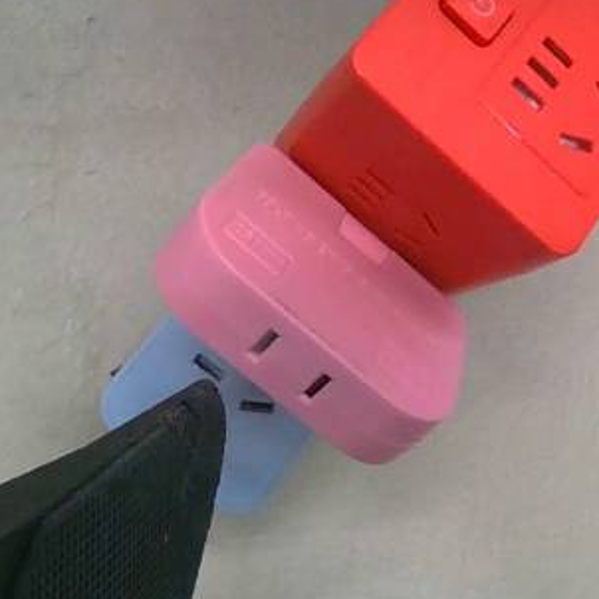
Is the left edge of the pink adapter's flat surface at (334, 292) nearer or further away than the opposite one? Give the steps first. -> Normal (right, down, forward): [0.56, -0.54, -0.63]
Result: nearer
